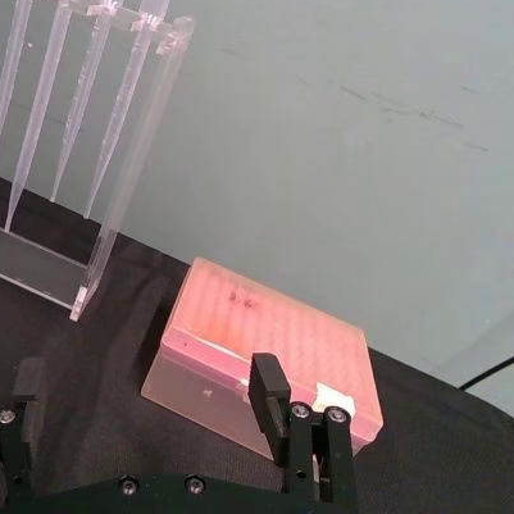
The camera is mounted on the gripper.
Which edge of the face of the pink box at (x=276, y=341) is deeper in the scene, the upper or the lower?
Upper.
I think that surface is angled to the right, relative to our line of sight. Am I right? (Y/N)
Y
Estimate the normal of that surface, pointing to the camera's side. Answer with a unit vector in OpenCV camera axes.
(0.40, -0.78, -0.48)
